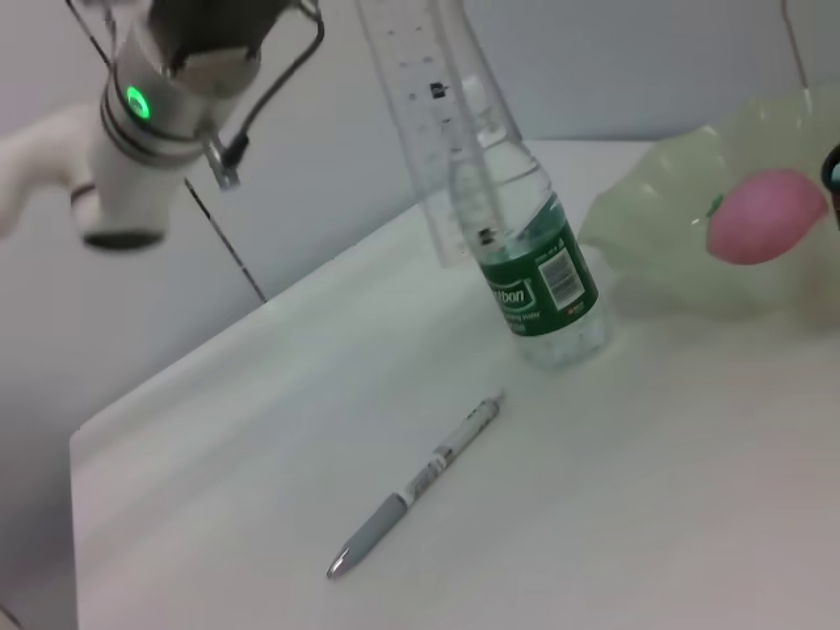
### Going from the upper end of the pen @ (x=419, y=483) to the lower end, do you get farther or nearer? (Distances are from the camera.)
Nearer.

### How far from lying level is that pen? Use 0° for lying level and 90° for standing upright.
0 degrees.

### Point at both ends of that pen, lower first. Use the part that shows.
(x=329, y=578) and (x=503, y=393)

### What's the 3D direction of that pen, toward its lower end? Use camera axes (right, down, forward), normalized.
(-0.66, 0.60, -0.46)

